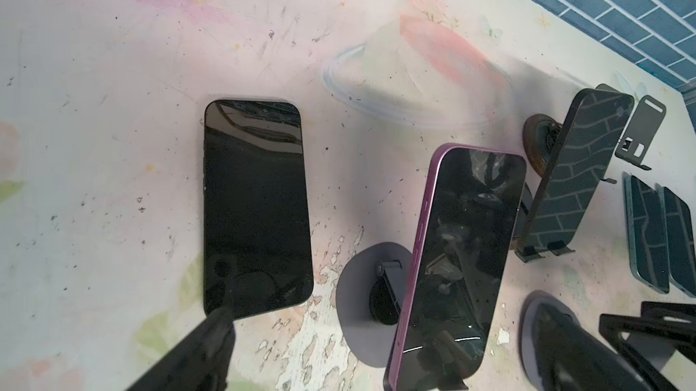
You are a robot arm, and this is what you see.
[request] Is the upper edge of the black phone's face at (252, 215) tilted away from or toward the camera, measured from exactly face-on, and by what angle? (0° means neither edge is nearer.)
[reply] Away by 9 degrees
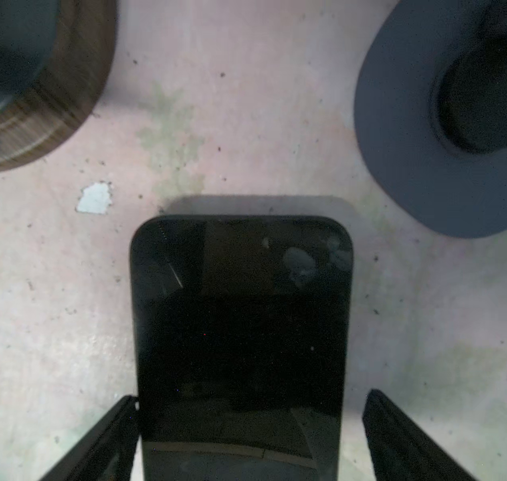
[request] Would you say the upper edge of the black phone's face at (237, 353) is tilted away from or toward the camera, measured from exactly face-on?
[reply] Toward
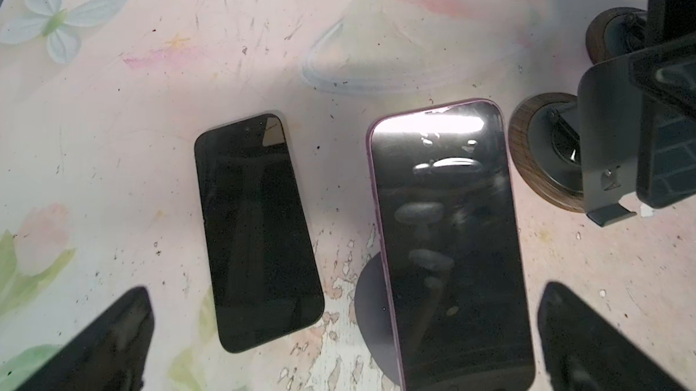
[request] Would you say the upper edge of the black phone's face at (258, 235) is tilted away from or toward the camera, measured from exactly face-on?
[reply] Away
